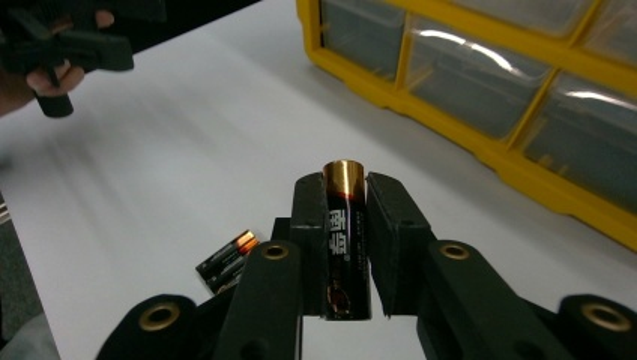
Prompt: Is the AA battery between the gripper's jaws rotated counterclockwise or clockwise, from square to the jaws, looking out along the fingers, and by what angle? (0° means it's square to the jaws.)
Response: Clockwise by 2°

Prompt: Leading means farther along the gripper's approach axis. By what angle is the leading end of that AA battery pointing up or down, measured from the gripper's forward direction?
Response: Up by 47°

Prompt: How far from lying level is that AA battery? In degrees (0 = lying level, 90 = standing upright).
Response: 13°

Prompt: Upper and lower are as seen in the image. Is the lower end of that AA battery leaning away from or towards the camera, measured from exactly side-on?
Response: Towards

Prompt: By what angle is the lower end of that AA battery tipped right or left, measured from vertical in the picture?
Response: 0°

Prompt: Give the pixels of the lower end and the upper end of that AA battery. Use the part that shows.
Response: (347,319) and (346,161)

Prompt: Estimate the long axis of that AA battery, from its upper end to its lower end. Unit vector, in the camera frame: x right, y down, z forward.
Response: [-0.03, 0.91, -0.42]

